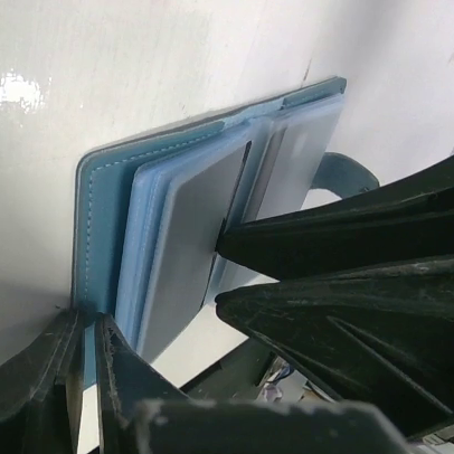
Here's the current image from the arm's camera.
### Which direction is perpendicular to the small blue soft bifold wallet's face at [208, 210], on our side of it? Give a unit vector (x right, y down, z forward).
x=0.82, y=0.44, z=-0.37

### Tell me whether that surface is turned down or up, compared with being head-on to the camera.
Down

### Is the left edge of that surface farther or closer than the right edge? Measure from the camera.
Closer

